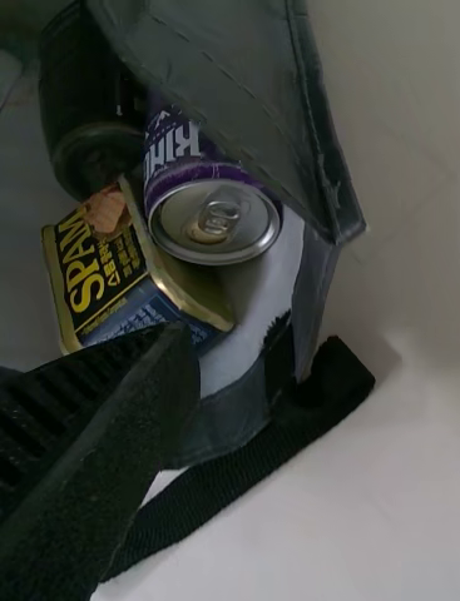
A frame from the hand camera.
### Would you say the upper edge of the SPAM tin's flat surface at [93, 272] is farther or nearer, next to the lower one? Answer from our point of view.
Farther

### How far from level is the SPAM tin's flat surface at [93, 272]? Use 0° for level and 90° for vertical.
6 deg

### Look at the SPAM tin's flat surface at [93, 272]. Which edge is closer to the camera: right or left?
The right edge

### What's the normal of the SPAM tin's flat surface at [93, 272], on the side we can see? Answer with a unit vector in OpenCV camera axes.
(-0.59, -0.39, -0.71)

